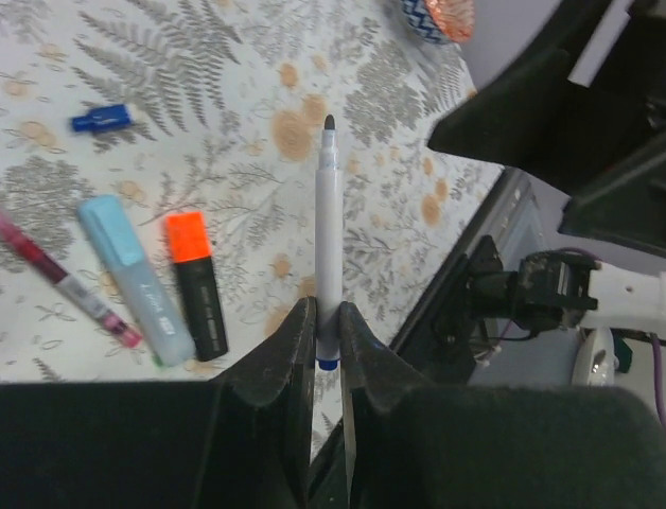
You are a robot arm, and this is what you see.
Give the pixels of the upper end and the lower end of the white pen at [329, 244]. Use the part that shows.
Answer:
[330, 116] and [329, 370]
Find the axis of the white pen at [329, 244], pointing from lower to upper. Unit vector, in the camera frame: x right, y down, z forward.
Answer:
[0.01, -0.98, -0.22]
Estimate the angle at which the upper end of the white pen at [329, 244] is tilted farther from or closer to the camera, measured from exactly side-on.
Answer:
12° closer
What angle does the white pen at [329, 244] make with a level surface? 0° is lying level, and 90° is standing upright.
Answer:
13°
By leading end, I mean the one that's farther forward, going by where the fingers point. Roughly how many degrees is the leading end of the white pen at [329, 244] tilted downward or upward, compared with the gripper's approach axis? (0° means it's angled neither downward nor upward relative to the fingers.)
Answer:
53° up
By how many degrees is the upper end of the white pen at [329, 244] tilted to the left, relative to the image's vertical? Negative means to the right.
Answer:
0
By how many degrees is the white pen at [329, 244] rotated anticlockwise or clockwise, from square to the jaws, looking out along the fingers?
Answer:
0°
